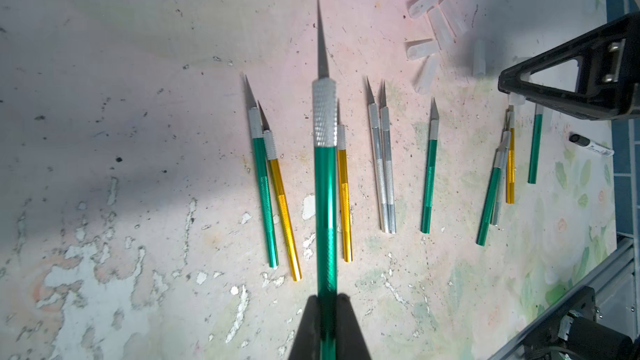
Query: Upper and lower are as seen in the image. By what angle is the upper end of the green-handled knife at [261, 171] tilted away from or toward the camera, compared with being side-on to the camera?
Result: Toward the camera by 5°
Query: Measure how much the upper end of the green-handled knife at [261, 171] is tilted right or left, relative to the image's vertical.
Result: Left by 7°
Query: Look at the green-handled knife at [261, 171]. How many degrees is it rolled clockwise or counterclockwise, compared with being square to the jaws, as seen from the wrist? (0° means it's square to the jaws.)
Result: Counterclockwise by 7°
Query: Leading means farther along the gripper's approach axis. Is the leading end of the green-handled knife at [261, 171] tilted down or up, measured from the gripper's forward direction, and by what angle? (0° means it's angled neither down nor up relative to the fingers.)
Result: Up by 68°
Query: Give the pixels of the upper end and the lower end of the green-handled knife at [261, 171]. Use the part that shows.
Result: [249, 75] and [274, 268]
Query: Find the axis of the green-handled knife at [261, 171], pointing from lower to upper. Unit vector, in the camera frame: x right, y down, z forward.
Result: [-0.12, -0.98, -0.15]
